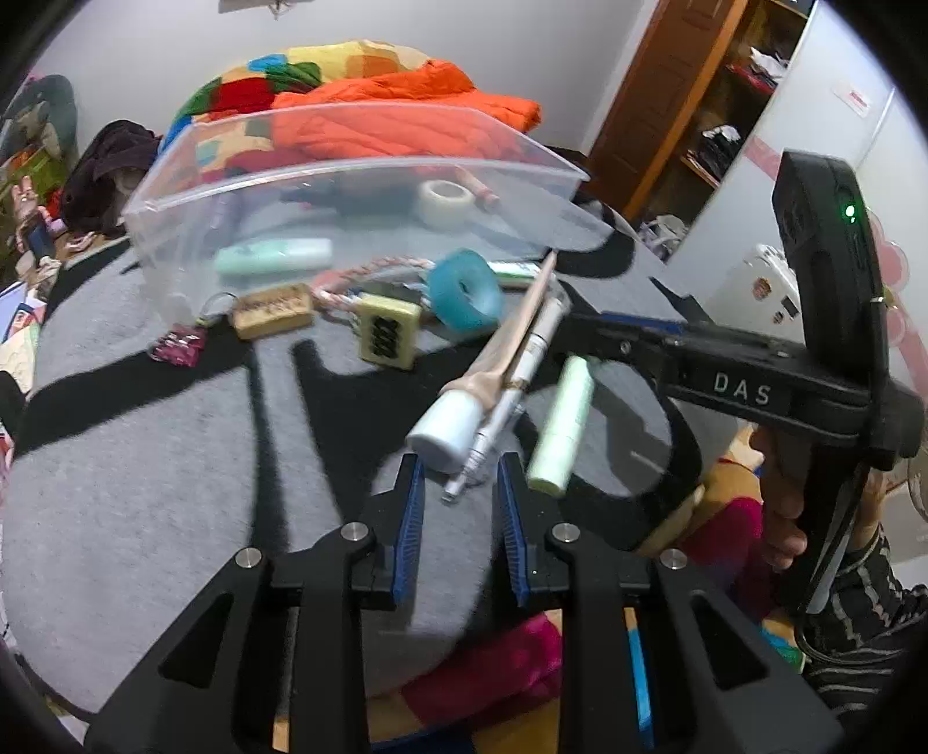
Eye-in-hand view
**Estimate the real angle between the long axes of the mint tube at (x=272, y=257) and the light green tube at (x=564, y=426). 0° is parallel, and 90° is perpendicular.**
37 deg

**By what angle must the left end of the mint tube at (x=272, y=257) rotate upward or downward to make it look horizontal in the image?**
Turn it 4 deg up

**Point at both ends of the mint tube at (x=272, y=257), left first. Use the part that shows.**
(x=214, y=263) and (x=332, y=254)

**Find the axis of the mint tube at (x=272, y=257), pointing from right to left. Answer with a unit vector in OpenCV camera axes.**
[-0.81, 0.15, -0.57]

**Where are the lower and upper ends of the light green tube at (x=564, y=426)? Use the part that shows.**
(x=542, y=493) and (x=583, y=358)

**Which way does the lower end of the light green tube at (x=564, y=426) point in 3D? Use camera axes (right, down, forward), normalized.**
[-0.40, 0.63, -0.66]

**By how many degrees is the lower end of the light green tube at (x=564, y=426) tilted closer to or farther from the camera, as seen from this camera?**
43 deg closer

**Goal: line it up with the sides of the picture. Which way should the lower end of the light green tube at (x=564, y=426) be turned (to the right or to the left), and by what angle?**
Turn it 17 deg right

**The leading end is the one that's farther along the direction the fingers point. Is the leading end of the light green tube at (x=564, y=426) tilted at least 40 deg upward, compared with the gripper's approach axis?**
No

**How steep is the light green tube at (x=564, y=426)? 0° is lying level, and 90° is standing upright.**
3 deg

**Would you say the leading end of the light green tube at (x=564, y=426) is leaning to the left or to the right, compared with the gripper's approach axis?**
Right

